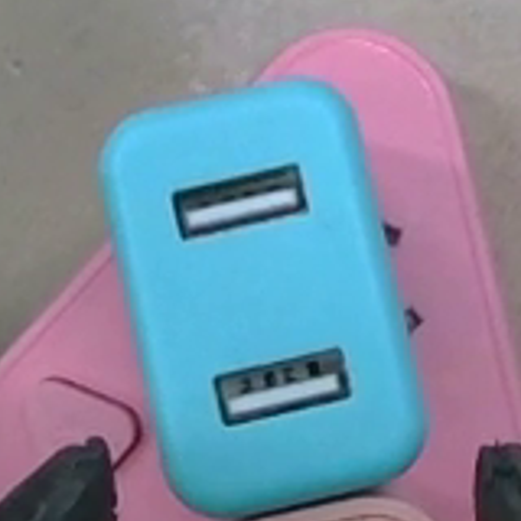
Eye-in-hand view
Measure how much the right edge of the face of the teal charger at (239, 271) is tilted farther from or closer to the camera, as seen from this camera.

6° closer to the camera.

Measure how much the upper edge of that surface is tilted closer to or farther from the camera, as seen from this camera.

7° farther from the camera.

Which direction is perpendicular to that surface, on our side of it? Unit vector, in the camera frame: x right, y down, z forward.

[-0.09, -0.13, -0.99]

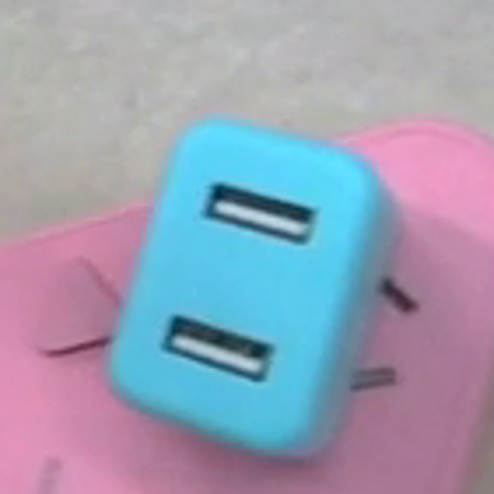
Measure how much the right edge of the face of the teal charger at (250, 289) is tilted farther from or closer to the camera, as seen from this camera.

7° closer to the camera.

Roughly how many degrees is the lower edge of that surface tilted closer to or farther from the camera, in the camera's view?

4° closer to the camera.

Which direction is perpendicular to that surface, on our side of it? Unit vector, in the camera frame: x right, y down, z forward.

[-0.12, -0.09, -0.99]

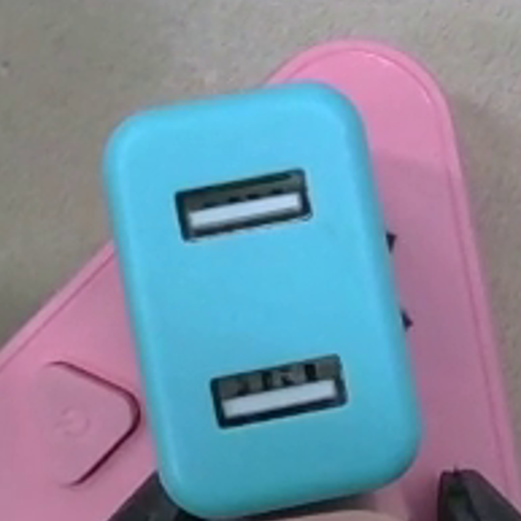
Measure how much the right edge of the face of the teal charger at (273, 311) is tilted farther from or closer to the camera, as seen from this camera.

5° closer to the camera.

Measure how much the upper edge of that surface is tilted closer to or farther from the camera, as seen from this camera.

2° closer to the camera.

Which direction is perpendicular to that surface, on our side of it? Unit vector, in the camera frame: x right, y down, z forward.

[-0.10, 0.00, -0.99]

